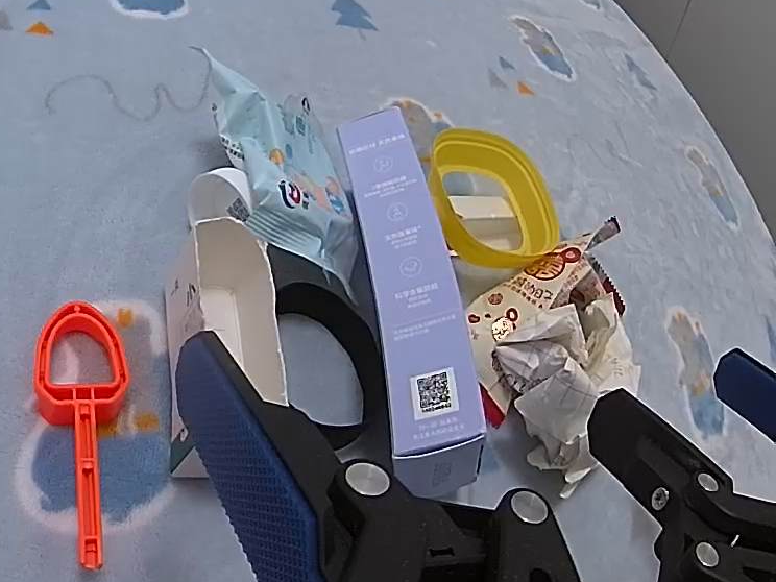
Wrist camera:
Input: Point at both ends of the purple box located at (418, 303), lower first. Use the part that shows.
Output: (440, 495) and (369, 114)
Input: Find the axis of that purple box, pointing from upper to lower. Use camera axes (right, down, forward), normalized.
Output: [0.17, 0.81, -0.55]
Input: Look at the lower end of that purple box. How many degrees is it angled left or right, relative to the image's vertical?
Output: 11 degrees right.
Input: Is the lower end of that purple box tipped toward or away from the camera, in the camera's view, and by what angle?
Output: 35 degrees toward.
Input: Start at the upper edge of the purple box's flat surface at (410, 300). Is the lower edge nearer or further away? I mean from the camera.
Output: Nearer.
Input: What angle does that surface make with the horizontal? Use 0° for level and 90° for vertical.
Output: 31 degrees.
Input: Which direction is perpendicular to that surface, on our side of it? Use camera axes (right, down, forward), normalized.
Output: [-0.10, -0.54, -0.83]
